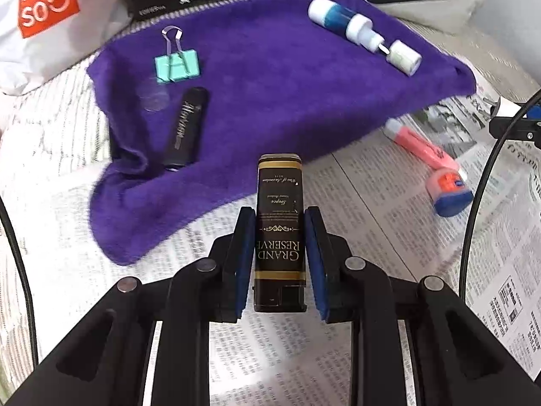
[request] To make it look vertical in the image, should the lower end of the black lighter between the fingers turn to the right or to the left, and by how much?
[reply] 0°
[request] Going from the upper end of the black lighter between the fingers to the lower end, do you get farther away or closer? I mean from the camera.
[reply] Closer
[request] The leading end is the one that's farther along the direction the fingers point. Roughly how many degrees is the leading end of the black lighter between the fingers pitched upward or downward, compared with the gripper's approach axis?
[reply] Upward by 42°
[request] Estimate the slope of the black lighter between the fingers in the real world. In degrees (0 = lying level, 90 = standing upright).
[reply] 1°
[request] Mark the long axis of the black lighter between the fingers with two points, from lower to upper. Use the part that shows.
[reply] (279, 312) and (278, 153)
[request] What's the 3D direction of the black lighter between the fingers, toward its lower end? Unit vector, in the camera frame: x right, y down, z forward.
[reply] x=-0.01, y=0.93, z=-0.36
